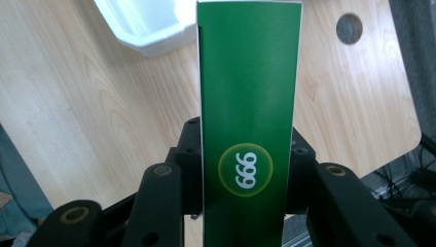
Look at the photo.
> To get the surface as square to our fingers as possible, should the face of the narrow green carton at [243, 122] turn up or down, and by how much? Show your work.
Normal (right, down, forward): x=0.01, y=0.24, z=-0.97
Fingers: x=-0.01, y=-0.31, z=0.95
Result: turn it 4 degrees down
